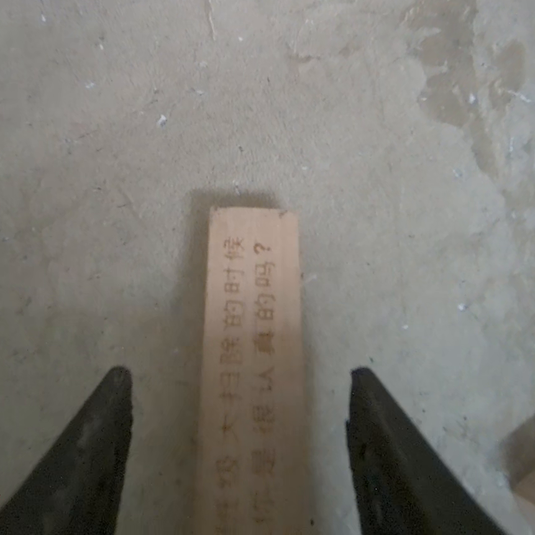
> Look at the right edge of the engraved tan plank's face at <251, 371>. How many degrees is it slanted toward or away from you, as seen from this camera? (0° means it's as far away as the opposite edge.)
5 deg away
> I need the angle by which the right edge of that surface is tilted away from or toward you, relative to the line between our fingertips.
3 deg away
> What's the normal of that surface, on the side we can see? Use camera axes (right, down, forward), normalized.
(0.12, -0.09, -0.99)
